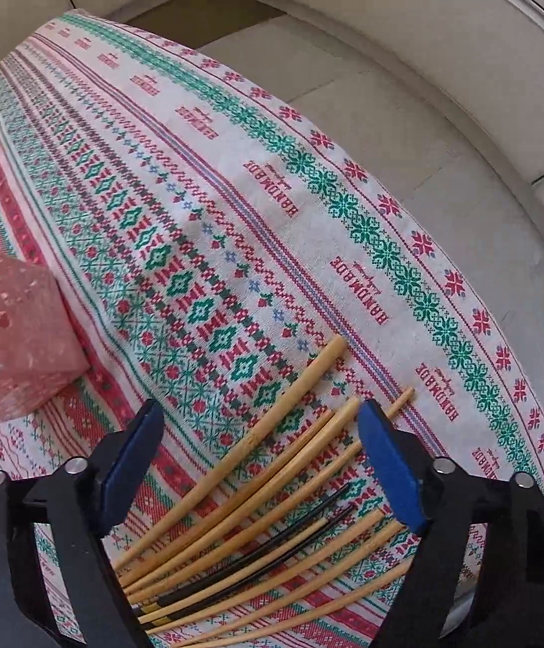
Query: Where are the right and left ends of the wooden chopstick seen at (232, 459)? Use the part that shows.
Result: (343, 338) and (113, 567)
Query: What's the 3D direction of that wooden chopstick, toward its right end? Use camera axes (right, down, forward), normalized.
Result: x=0.66, y=-0.75, z=0.05
